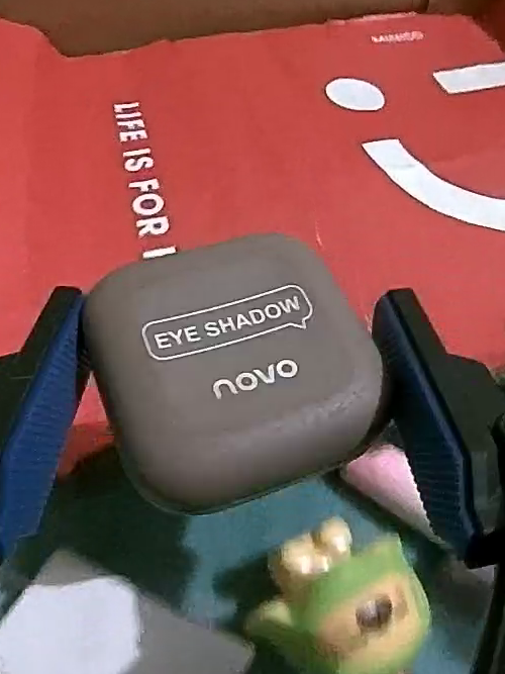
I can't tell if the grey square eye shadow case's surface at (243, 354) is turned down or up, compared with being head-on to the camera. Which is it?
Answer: up
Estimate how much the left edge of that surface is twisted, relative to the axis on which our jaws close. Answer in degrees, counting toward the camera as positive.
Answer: 1
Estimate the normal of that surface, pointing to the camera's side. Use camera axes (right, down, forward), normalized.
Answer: (0.06, -0.44, -0.90)
